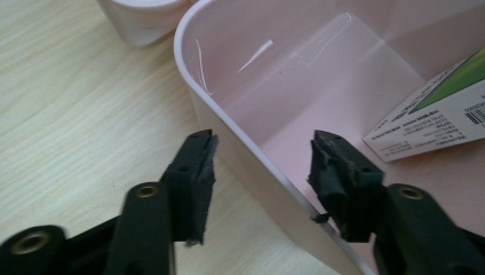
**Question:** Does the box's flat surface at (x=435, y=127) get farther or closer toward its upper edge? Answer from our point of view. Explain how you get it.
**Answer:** Normal (right, down, forward): (-0.80, 0.56, -0.23)
Result: Closer

